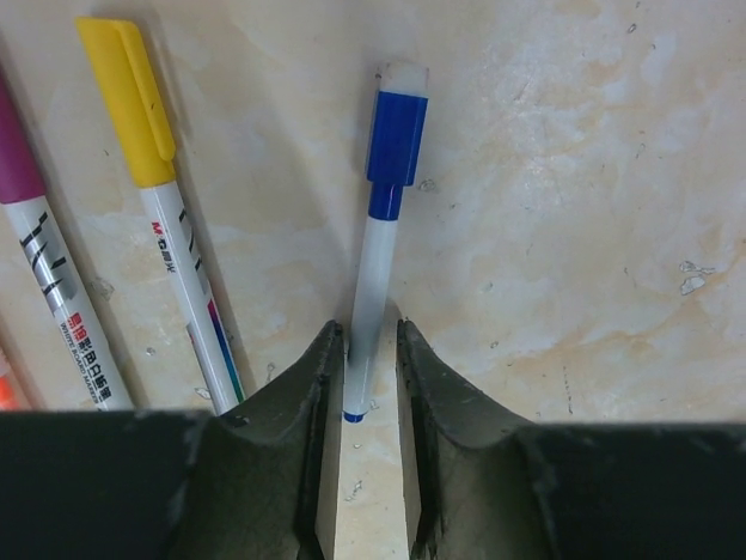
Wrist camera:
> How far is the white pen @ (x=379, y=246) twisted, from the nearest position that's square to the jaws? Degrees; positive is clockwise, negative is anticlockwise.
9
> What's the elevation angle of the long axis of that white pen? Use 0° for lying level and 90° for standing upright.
5°.
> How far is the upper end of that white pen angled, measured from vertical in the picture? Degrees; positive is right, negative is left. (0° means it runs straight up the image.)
9
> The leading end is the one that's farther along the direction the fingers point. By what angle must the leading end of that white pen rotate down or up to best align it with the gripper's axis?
Turn it down by 66°.
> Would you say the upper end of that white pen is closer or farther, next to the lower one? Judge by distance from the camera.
Closer.
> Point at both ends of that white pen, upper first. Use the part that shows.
(x=406, y=62) and (x=352, y=422)
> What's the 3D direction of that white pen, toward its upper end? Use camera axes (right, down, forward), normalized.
[0.13, -0.89, -0.45]
